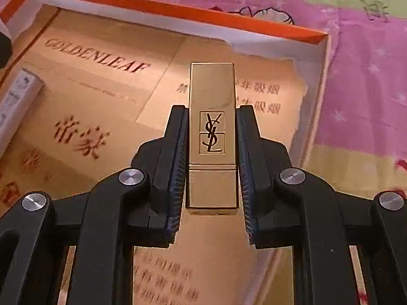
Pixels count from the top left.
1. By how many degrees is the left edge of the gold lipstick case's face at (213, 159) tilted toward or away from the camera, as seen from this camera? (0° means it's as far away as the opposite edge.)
4 degrees away
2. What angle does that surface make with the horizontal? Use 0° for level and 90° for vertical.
7 degrees
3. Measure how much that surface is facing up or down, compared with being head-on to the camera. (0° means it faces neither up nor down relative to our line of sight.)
12 degrees up
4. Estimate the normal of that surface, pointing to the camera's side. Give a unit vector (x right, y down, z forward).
(-0.10, -0.23, -0.97)
